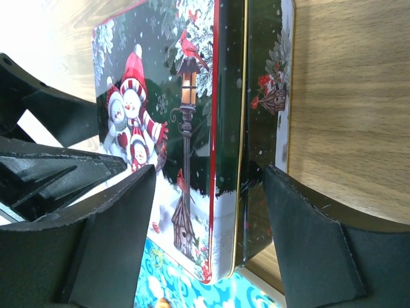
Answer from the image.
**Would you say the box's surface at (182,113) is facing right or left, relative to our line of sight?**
left

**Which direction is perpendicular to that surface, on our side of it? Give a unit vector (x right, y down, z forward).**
[-0.76, 0.15, -0.63]

